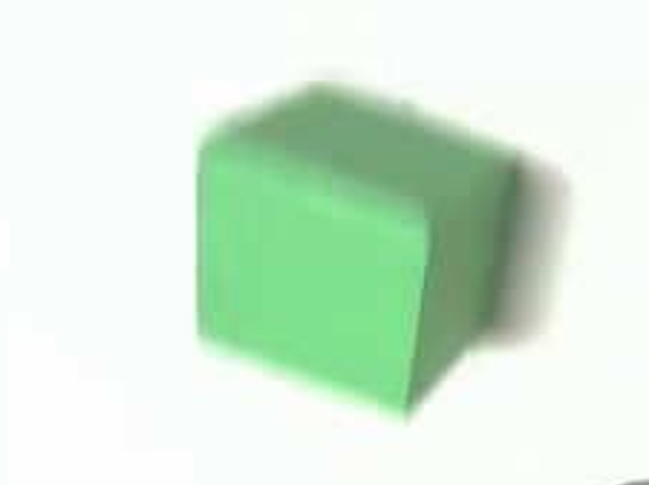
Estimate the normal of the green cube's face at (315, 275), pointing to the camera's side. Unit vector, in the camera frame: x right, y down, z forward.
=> [-0.48, 0.33, -0.81]
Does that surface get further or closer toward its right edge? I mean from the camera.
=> closer
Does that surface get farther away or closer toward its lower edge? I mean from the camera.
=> farther away
